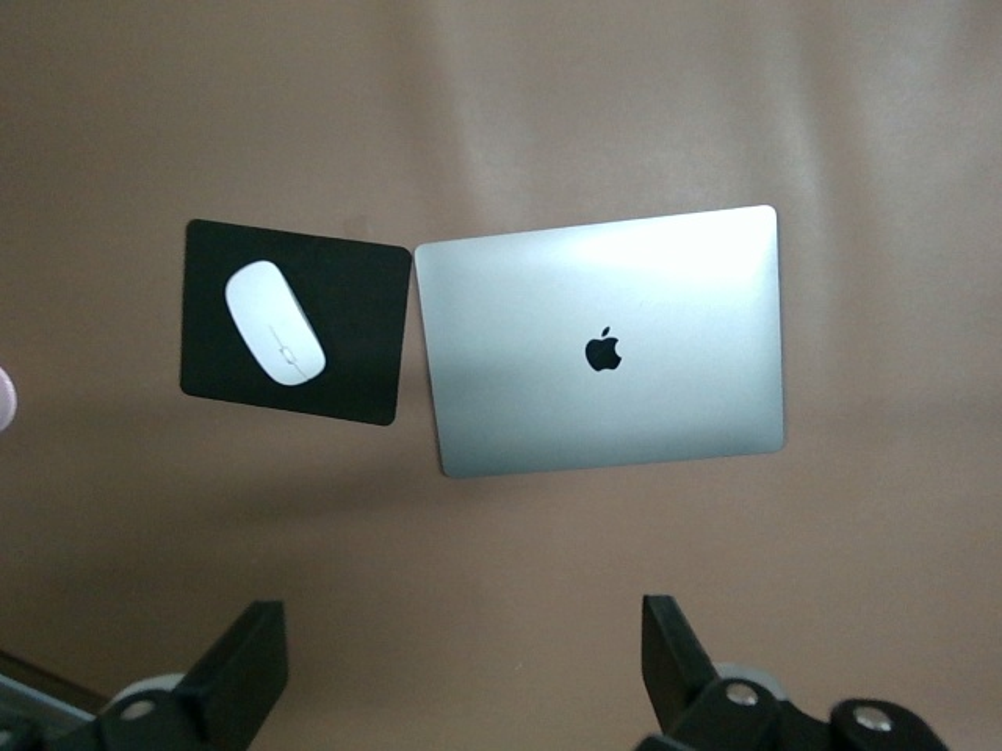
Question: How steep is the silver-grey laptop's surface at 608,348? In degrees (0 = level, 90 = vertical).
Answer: 0°.

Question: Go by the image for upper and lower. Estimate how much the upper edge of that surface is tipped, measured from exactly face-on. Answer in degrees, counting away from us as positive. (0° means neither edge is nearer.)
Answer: -7

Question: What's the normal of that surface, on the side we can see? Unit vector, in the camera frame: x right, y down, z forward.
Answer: [-0.08, 0.16, -0.98]

